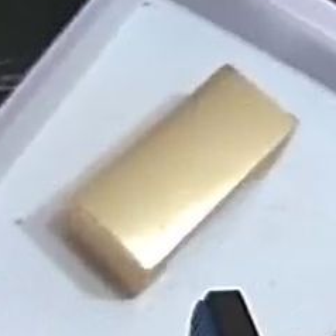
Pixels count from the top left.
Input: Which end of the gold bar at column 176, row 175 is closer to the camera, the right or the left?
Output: The left end.
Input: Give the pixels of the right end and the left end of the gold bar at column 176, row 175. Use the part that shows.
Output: column 265, row 87 and column 85, row 262
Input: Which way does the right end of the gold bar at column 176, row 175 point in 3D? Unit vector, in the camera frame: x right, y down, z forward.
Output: x=0.66, y=-0.63, z=0.41
